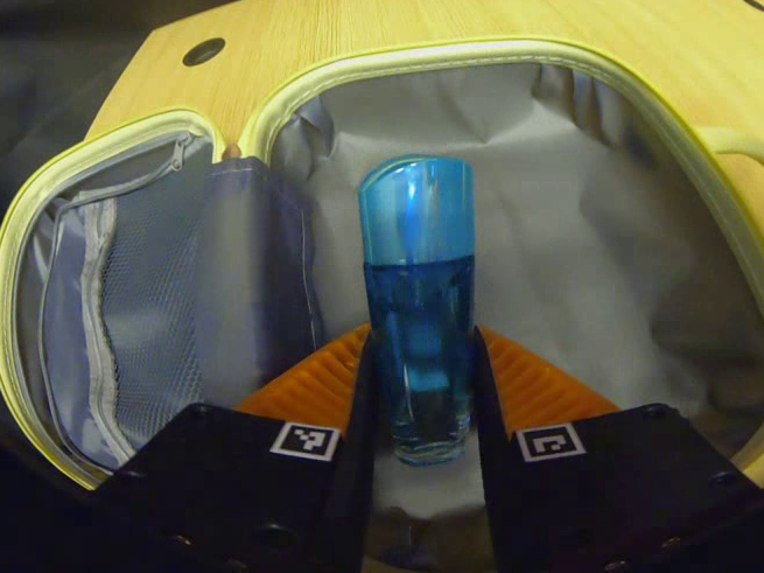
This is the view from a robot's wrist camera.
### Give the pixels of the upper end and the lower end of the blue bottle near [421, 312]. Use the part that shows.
[406, 156] and [439, 463]

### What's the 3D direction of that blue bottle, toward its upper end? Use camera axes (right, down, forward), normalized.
[-0.09, -0.97, -0.24]

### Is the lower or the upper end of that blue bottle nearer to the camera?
The upper end.

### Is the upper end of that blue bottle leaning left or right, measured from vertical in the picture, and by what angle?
Left by 6°.

